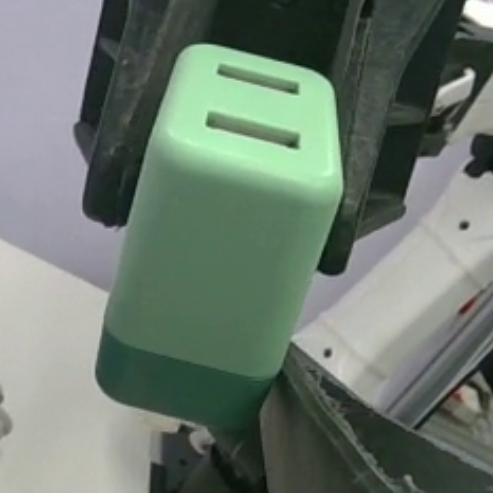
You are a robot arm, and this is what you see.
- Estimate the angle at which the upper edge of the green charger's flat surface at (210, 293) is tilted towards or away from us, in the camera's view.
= 35° towards
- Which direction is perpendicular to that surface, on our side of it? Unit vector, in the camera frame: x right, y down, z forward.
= (0.00, 0.53, -0.85)
